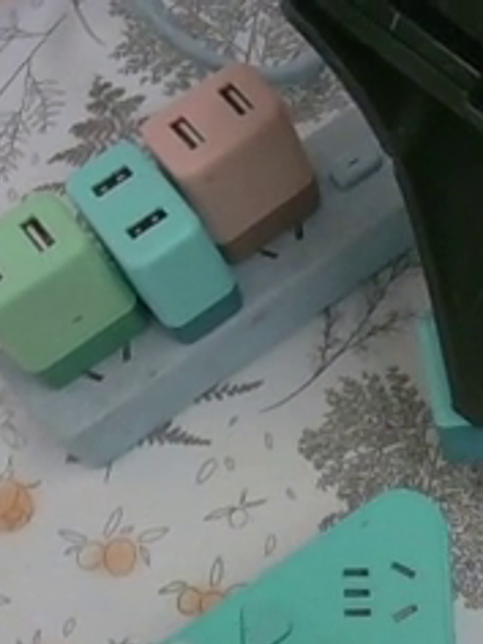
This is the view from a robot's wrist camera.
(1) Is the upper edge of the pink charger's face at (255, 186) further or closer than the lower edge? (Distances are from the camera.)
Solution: Closer
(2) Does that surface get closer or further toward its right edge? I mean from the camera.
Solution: Further
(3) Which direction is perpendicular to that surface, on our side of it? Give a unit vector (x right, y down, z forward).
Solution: [0.56, 0.59, -0.58]
